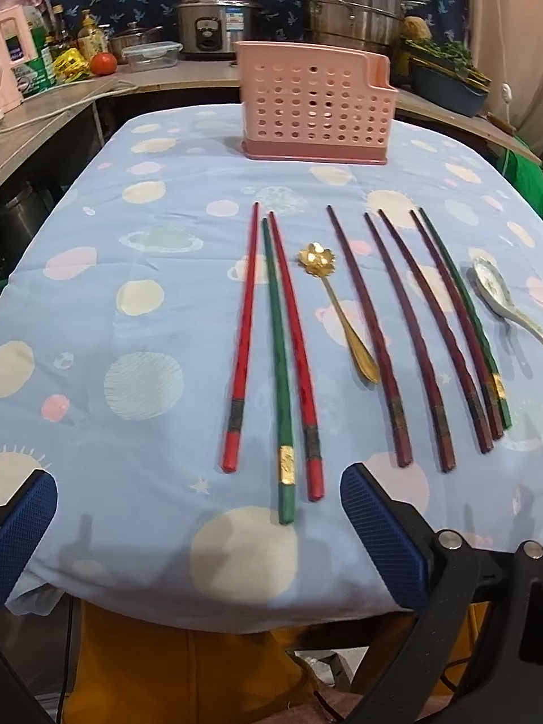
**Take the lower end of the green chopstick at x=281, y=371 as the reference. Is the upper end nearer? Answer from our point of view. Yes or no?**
no

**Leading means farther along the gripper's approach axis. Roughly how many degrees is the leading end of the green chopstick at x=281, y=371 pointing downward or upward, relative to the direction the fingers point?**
upward by 43 degrees

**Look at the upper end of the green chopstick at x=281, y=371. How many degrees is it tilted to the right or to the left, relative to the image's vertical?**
to the left by 4 degrees

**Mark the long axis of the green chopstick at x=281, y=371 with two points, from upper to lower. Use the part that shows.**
x=264, y=218 and x=287, y=524

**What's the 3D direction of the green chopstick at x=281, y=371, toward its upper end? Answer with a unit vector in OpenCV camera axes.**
(-0.05, -0.84, 0.54)

